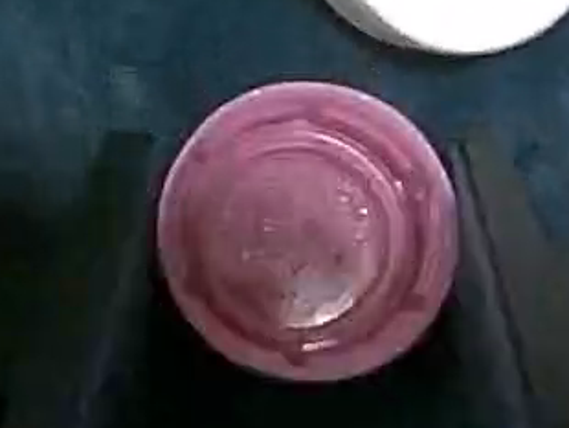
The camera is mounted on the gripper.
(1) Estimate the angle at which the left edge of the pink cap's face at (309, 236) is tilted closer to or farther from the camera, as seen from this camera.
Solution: 3 deg closer.
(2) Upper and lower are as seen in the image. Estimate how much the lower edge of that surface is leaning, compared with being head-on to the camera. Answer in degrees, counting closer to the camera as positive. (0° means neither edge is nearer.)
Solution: 4
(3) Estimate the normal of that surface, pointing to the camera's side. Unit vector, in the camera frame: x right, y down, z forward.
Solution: x=0.03, y=-0.10, z=-0.99
